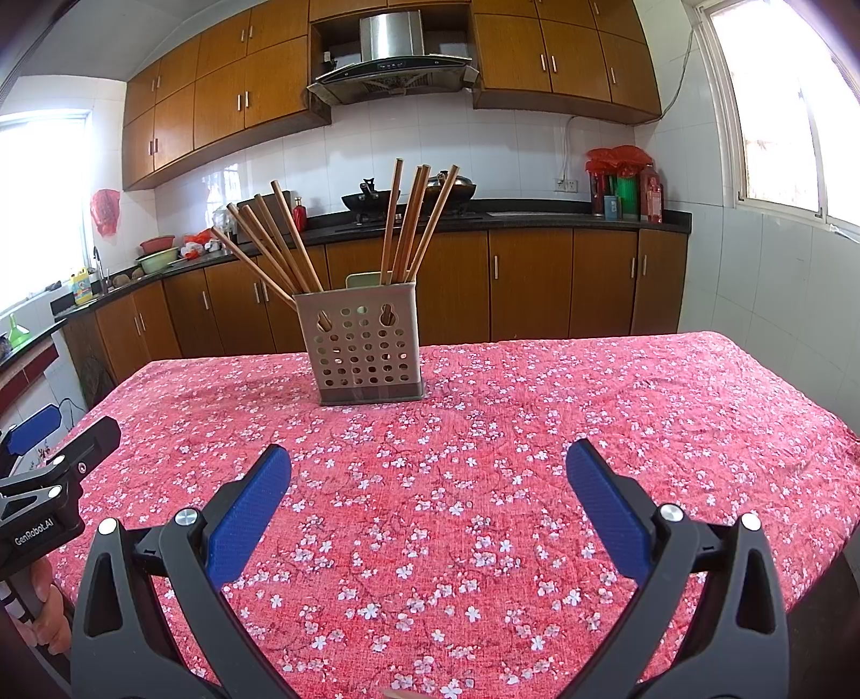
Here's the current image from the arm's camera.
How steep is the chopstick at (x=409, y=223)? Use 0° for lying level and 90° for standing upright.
64 degrees
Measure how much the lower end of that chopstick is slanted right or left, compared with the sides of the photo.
Left by 14 degrees
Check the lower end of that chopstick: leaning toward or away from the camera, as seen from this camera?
Away
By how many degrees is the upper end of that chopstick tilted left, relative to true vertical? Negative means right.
-17
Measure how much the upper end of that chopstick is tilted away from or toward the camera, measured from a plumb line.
Toward by 21 degrees
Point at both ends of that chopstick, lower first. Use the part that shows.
(x=395, y=283) and (x=425, y=165)
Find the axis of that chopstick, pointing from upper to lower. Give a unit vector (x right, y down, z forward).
[-0.25, 0.70, 0.67]
